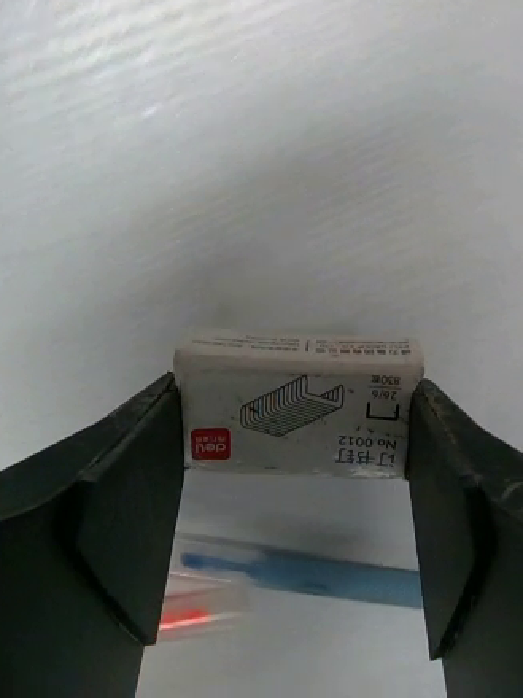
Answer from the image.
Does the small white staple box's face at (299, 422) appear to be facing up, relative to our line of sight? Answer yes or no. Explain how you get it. Normal (right, down, forward): x=-0.12, y=0.41, z=-0.91
Result: no
